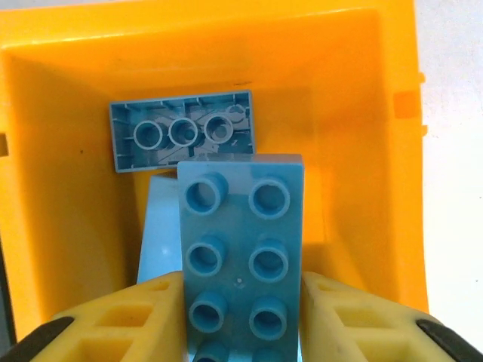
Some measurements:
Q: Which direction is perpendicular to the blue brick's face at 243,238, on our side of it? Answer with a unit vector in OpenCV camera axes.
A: (-0.09, 0.18, -0.98)
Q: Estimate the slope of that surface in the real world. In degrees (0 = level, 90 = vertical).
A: 10°.
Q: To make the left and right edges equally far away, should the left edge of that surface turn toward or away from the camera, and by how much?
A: Turn it 5° toward the camera.
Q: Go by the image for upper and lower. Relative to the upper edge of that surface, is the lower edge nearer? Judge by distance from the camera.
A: No.
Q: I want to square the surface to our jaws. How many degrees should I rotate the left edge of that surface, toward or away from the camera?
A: Turn it 5° toward the camera.
